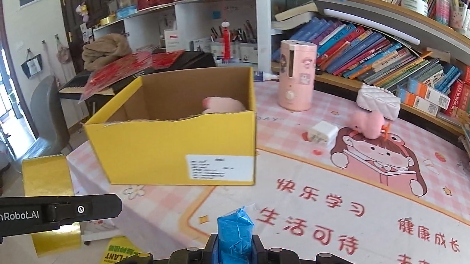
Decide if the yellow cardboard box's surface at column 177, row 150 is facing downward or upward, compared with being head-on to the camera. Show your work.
Normal (right, down, forward): [-0.04, 0.52, -0.85]
Result: Down.
